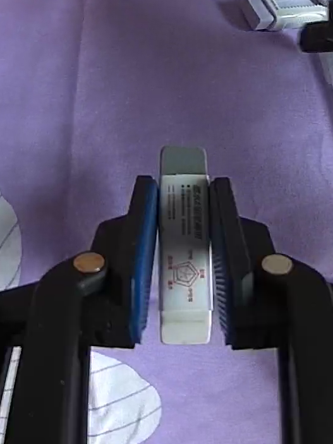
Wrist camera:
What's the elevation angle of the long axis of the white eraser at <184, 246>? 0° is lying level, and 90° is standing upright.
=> 3 degrees
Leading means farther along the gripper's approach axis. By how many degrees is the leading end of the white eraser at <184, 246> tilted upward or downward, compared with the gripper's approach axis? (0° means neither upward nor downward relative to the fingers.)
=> Up by 45 degrees
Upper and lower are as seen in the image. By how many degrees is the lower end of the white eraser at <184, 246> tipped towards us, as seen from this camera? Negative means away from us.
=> 8
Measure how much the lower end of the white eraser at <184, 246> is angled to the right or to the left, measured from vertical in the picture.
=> Right by 1 degree
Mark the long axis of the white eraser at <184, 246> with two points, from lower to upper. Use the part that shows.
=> <185, 344> and <182, 146>
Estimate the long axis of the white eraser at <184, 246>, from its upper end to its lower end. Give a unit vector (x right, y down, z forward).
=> (0.00, 0.98, -0.19)
